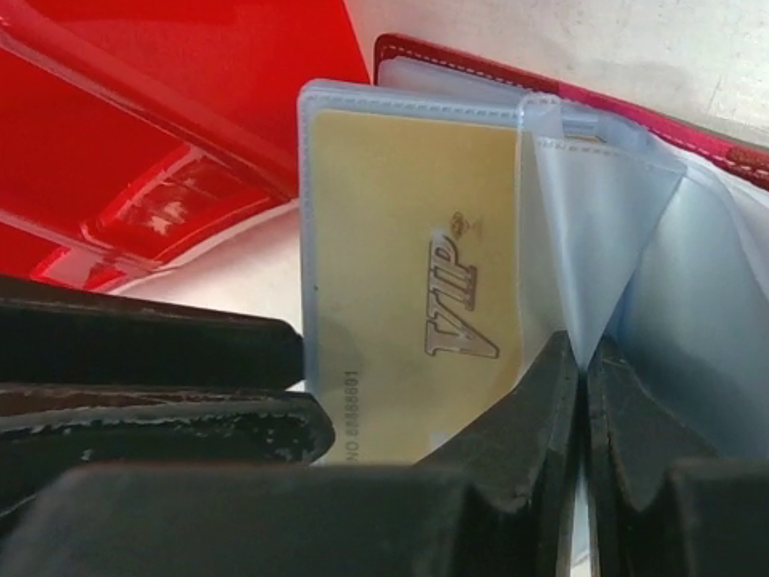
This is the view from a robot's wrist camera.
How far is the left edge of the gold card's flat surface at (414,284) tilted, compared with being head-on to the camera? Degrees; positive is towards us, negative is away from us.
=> -7
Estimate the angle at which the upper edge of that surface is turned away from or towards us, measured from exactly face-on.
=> Towards us by 24°
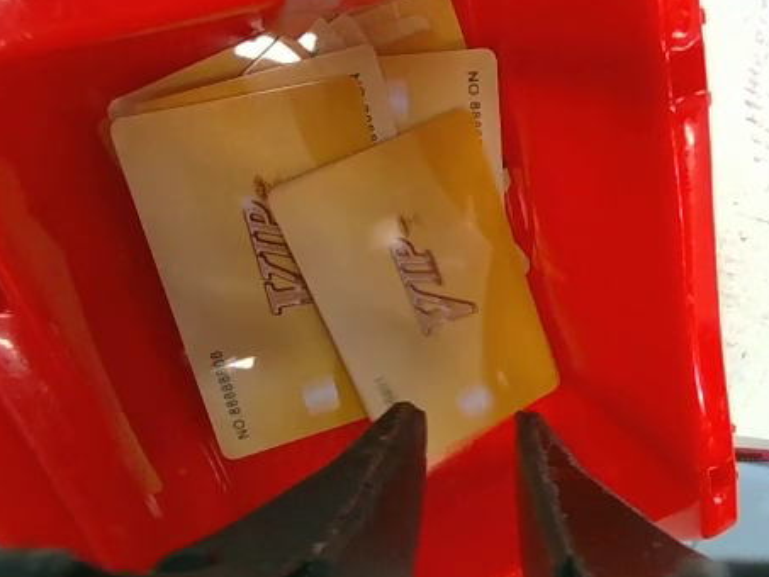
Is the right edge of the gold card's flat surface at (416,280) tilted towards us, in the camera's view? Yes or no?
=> No
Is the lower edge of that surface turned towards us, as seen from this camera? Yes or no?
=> No
